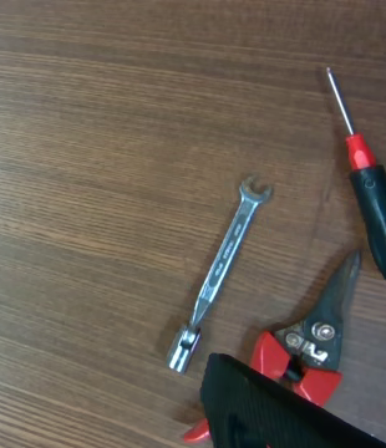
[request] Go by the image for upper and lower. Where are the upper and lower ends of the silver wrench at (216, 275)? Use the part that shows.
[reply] (261, 178) and (172, 369)
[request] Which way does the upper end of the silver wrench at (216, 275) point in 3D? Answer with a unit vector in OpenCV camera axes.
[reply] x=0.39, y=-0.90, z=0.19
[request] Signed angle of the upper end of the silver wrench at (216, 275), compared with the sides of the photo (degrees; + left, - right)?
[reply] -25
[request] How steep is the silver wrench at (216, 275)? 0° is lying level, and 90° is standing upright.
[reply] 4 degrees.
